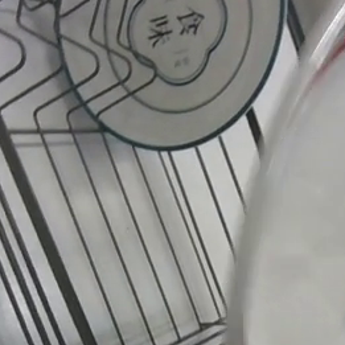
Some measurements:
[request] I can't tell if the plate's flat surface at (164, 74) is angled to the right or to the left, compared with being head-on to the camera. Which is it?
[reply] left
